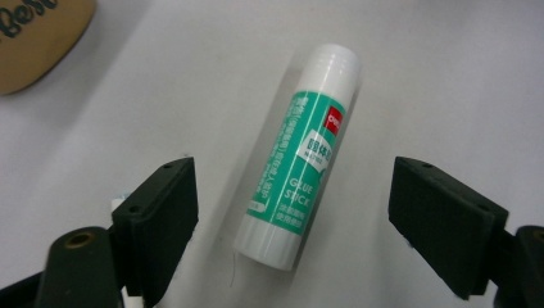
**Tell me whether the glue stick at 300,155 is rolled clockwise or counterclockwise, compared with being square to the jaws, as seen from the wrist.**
Clockwise.

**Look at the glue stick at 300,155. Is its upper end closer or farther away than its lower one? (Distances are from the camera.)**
Farther away.

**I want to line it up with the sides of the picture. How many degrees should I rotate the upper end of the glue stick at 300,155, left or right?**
Turn it left by 21°.

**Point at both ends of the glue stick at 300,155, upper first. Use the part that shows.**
342,47 and 259,261

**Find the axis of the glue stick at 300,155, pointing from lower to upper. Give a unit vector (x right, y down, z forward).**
[0.37, -0.90, 0.23]

